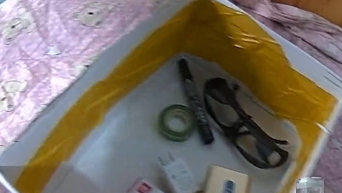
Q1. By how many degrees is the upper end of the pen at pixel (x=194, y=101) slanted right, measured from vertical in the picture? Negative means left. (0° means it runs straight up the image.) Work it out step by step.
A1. Ends: upper (x=180, y=58); lower (x=209, y=143)
Result: -19

